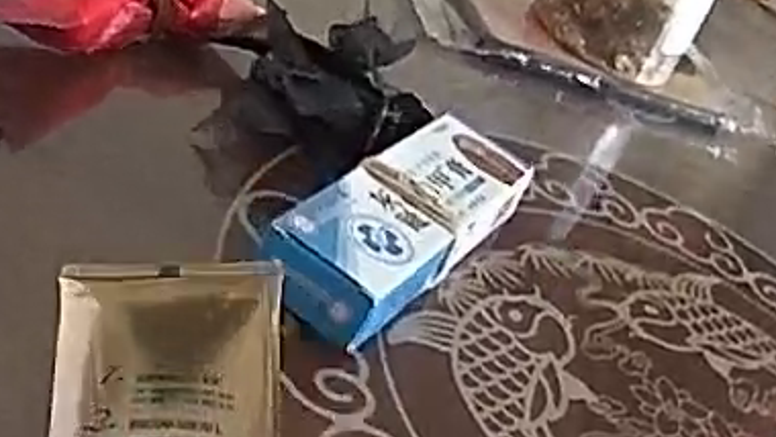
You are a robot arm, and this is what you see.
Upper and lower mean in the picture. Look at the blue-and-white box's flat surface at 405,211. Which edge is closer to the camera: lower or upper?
Lower.
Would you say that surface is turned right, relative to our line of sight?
Yes.
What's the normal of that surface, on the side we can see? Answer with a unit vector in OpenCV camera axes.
(0.44, -0.76, -0.49)
